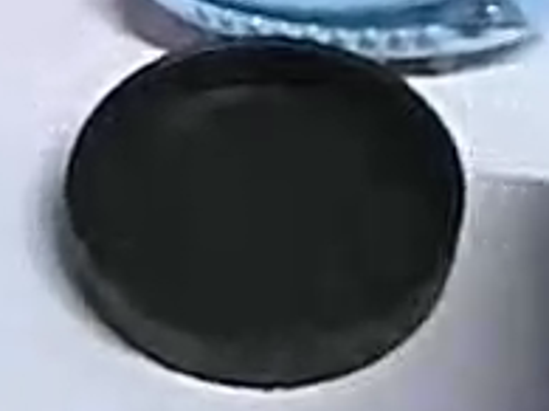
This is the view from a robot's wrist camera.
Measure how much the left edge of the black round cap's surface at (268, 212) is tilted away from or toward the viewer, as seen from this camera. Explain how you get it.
Normal (right, down, forward): [0.02, -0.50, -0.87]
Result: 1 degree toward
